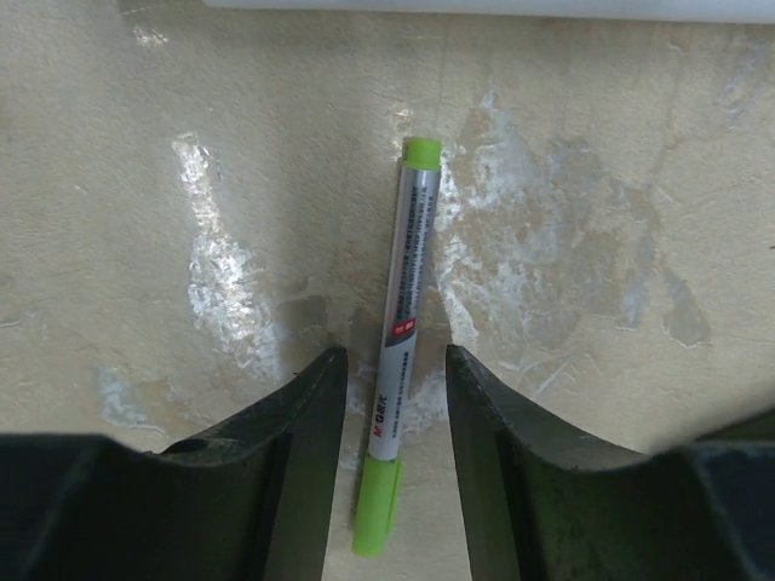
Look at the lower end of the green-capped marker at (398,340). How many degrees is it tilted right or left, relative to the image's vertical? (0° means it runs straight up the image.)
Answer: Left by 8 deg
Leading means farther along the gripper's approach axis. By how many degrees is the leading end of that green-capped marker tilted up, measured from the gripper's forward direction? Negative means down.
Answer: 58
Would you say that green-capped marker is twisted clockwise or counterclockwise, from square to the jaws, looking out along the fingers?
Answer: Clockwise
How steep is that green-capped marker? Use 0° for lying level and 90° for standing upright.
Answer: 1 deg
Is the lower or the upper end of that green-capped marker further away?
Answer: Lower
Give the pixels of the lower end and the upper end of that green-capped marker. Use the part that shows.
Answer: (369,556) and (425,138)
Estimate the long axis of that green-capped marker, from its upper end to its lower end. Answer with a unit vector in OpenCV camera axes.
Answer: (-0.11, 0.95, 0.29)
